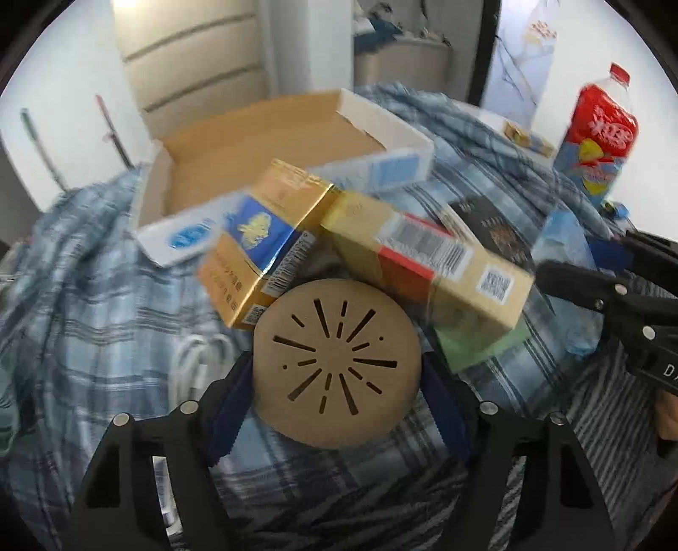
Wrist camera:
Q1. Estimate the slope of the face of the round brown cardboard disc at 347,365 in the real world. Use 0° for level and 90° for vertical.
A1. 2°

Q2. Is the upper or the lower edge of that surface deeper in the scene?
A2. Upper

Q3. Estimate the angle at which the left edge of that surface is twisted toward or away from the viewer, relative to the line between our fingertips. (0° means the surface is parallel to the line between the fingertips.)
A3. 2° away

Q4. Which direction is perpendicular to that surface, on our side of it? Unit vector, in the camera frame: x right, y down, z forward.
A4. x=-0.01, y=-0.54, z=-0.84

